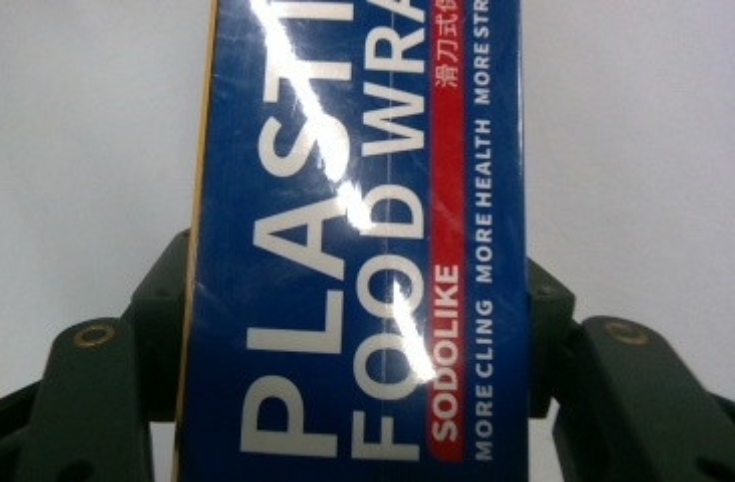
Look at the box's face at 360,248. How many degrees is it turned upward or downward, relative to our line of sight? Up by 8°
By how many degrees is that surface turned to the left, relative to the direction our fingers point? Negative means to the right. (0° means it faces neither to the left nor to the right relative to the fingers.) 3
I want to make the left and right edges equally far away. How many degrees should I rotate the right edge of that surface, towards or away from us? Turn it towards us by 5°
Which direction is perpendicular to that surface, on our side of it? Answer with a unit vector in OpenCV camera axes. [0.10, -0.15, -0.98]
